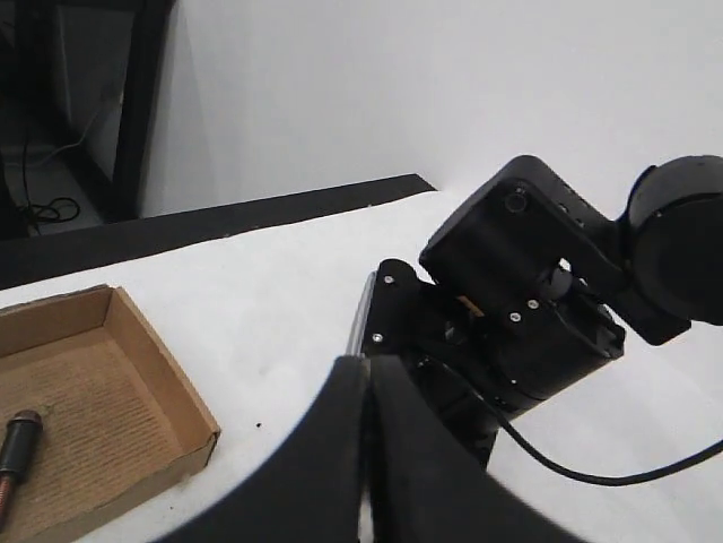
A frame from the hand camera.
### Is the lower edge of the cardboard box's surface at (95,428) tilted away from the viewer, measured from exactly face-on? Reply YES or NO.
NO

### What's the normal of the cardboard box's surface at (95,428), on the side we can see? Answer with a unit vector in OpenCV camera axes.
(0.31, -0.75, -0.58)

